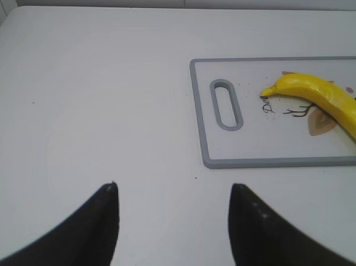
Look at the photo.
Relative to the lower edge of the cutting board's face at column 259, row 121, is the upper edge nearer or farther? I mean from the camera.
farther
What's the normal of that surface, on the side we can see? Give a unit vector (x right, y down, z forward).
x=0.04, y=-0.63, z=-0.78
